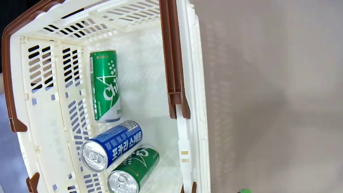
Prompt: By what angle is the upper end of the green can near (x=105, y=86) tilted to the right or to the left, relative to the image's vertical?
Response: to the left by 4 degrees

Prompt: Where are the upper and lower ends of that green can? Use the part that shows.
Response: (x=103, y=50) and (x=108, y=122)

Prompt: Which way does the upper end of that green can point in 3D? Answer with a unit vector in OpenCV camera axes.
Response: (-0.05, -1.00, -0.02)

